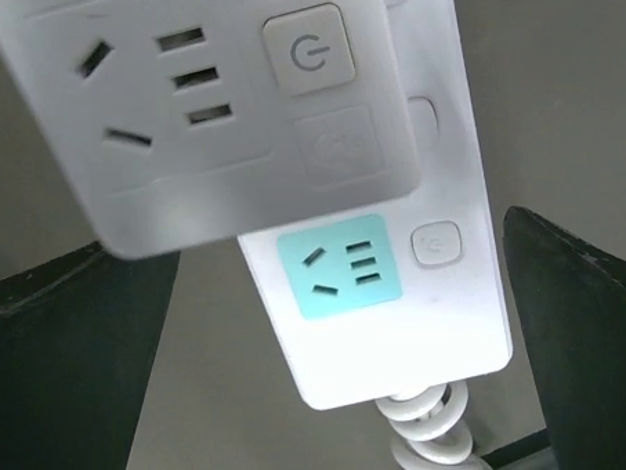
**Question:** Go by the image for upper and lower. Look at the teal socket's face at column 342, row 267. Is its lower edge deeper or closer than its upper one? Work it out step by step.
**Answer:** Normal (right, down, forward): [0.00, 0.56, -0.83]
Result: Deeper

